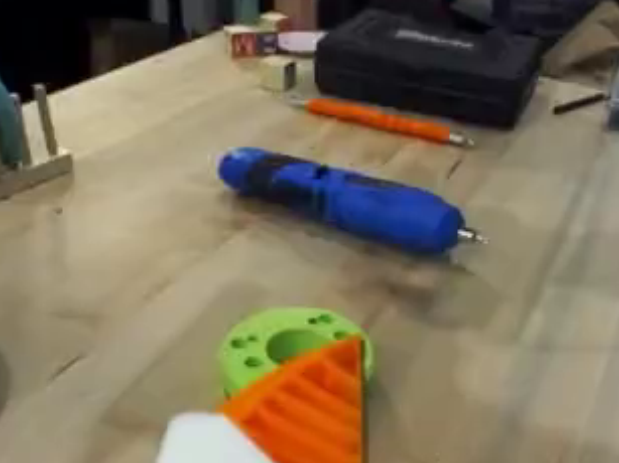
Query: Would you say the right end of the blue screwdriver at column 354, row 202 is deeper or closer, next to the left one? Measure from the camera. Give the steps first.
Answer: Ends: right column 484, row 243; left column 221, row 160
Axis, left to right (right, down, forward): x=0.84, y=0.28, z=-0.47
Result: Closer
